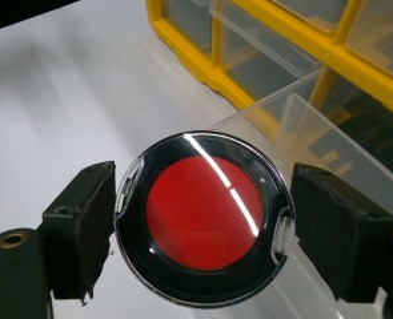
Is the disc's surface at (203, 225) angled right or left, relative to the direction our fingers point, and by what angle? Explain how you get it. Normal (right, down, forward): x=0.00, y=-0.29, z=-0.96
Fingers: x=-0.08, y=-0.31, z=0.95
Result: Left by 6 degrees
